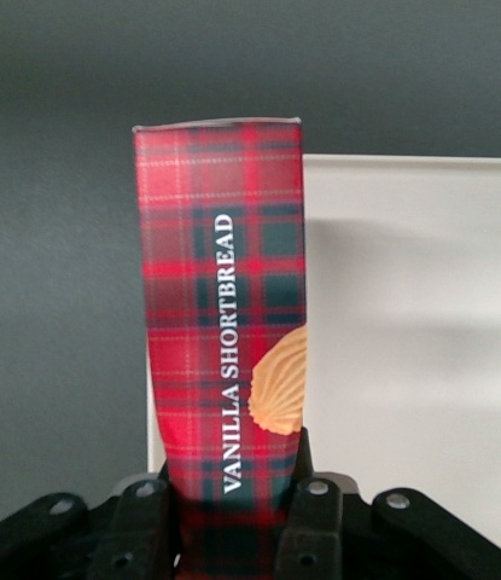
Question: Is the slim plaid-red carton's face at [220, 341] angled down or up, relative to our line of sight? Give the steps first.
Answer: Normal (right, down, forward): x=-0.08, y=0.08, z=-0.99
Result: Down.

